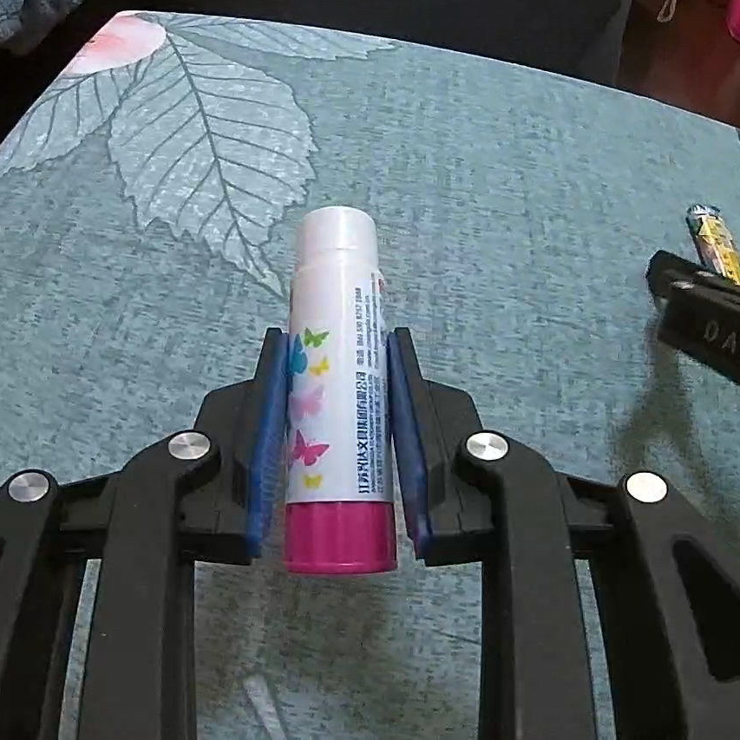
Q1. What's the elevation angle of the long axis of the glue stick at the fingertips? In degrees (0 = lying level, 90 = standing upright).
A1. 3 degrees.

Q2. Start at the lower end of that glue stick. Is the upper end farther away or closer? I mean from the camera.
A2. Farther away.

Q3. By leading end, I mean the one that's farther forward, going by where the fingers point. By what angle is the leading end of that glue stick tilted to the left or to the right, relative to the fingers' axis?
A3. 1 degree to the left.

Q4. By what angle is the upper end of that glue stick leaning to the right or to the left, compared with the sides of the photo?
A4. 1 degree to the left.

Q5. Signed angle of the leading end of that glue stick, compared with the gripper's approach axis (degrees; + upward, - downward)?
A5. 35

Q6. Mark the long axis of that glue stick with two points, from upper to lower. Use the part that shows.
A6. (x=336, y=206) and (x=342, y=574)

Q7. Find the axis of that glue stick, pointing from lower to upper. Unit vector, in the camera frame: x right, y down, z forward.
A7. [-0.04, -0.93, 0.38]

